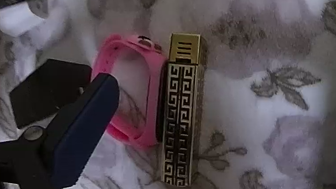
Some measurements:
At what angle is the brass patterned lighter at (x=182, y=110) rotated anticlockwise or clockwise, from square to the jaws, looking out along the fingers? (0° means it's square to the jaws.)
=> Clockwise by 5°.
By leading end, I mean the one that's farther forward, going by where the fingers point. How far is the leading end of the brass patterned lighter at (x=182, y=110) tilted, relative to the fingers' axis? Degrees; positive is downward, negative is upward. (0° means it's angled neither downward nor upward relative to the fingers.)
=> -55
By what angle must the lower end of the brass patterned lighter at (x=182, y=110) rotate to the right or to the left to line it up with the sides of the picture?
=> Turn it to the right by 5°.
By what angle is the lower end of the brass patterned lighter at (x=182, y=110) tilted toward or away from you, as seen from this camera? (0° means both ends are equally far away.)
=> Away from me by 5°.
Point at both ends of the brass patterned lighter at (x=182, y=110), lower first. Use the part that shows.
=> (x=176, y=186) and (x=189, y=33)
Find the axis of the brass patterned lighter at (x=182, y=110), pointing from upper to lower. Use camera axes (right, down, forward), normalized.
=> [-0.11, 0.99, 0.03]
